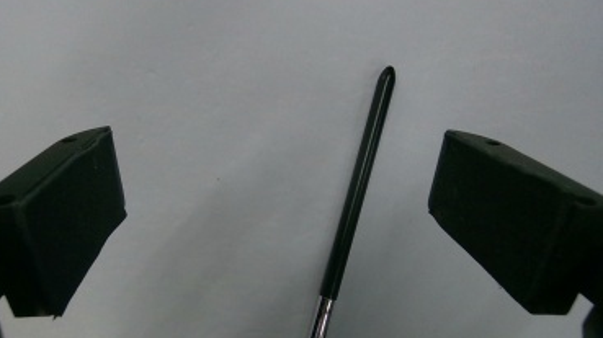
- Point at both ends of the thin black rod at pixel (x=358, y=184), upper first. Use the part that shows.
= (x=389, y=67) and (x=327, y=297)
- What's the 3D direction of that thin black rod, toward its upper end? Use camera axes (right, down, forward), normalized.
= x=0.26, y=-0.96, z=0.08
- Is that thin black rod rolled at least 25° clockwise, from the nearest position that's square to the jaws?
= No.
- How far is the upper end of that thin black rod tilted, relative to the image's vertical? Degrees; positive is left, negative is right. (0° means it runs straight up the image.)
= -15
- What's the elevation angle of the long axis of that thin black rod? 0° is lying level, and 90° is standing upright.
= 0°.
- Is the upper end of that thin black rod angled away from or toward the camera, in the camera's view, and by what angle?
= Away by 5°.
